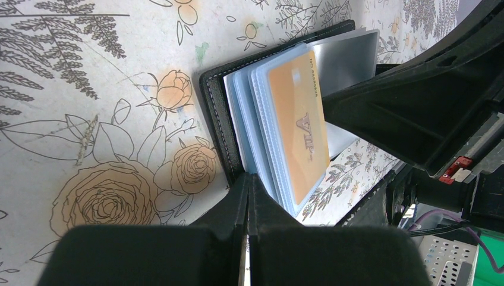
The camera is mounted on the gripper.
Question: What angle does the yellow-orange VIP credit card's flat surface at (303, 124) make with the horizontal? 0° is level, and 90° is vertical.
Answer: 5°

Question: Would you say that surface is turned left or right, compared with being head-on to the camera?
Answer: right

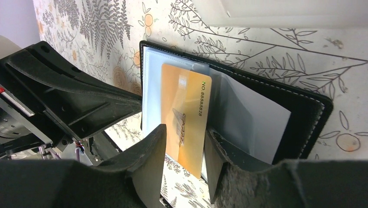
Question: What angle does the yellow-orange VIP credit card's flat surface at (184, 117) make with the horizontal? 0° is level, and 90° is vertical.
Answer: 2°

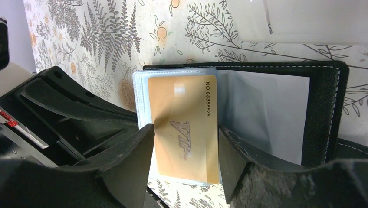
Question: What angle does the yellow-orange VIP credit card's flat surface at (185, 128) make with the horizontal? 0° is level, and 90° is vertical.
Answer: 21°

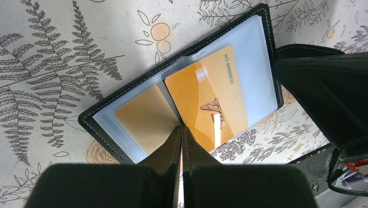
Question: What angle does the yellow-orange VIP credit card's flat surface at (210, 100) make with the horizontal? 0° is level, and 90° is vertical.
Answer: 2°

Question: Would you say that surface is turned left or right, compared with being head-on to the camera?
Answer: right

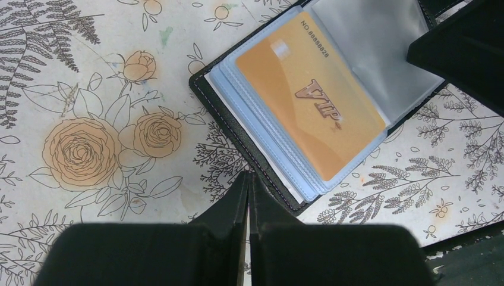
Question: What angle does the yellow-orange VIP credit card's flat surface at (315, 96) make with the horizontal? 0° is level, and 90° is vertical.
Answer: 4°

